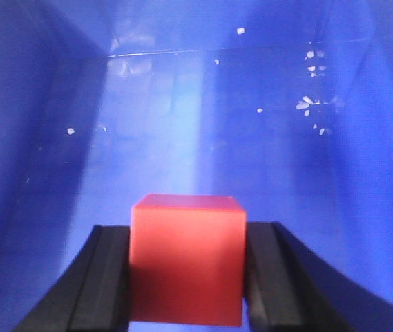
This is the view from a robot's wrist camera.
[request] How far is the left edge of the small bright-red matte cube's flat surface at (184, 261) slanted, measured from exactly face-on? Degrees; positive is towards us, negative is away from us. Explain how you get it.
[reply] Normal (right, down, forward): [0.03, 0.12, -0.99]
Result: 0
